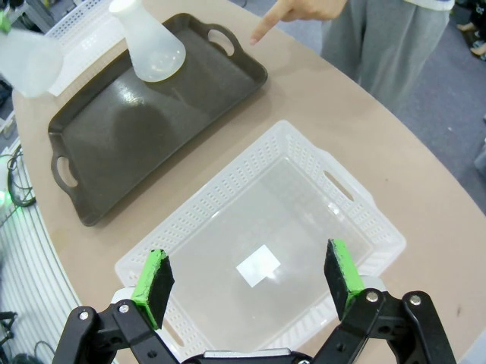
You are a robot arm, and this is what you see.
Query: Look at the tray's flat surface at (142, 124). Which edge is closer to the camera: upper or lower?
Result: lower
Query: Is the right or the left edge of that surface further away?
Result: left
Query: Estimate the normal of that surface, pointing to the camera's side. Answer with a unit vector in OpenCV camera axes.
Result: (-0.16, -0.29, -0.94)
